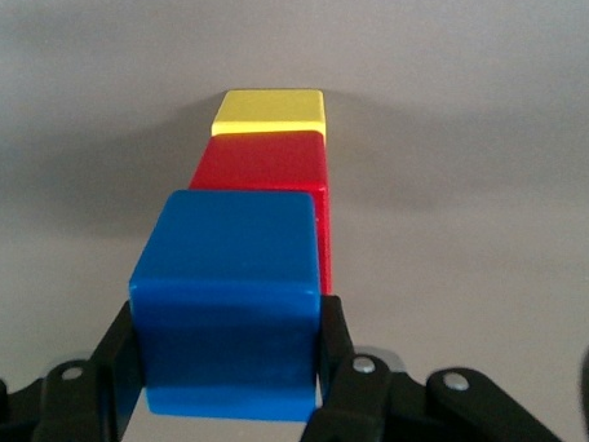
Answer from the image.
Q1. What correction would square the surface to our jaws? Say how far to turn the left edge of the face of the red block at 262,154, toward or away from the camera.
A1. Turn it 3 degrees toward the camera.

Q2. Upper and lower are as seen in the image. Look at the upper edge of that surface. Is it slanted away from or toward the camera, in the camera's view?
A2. Away.

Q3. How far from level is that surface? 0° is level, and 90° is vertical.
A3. 85 degrees.

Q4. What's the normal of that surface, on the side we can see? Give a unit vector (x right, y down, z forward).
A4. (-0.04, -0.80, -0.60)

